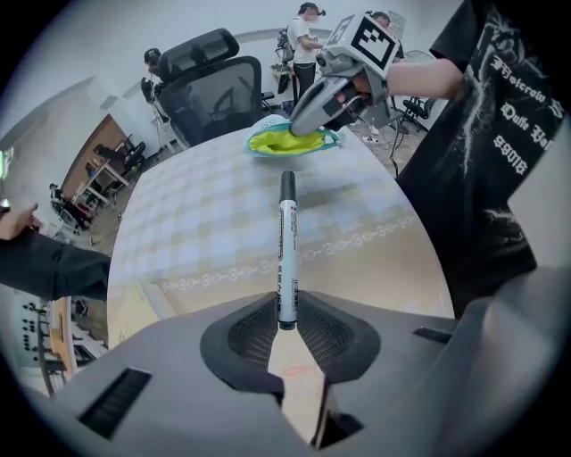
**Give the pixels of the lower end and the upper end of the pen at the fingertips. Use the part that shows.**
(x=287, y=329) and (x=288, y=171)

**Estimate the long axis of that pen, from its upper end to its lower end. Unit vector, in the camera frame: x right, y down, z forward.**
(-0.01, 0.92, -0.39)

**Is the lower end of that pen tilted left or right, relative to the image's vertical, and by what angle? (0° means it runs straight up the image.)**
0°

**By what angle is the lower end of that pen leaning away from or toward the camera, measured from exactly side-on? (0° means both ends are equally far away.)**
20° toward the camera

